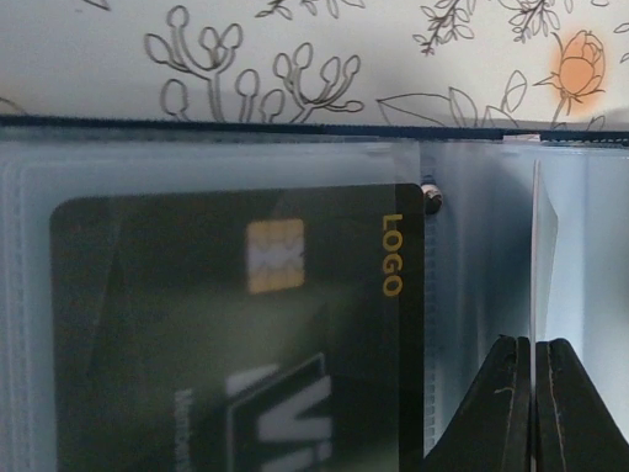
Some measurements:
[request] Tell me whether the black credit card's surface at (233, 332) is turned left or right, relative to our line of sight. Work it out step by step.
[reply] Normal (right, down, forward): x=0.36, y=0.10, z=-0.93
Result: Right
